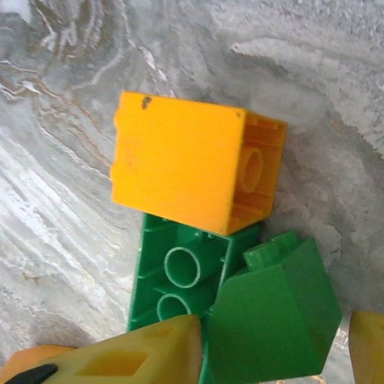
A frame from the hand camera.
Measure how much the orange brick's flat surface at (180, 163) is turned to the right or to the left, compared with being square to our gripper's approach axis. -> Left by 21°
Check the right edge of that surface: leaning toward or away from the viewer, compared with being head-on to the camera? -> Toward
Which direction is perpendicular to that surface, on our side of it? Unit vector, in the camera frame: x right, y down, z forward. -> [-0.56, 0.09, -0.83]
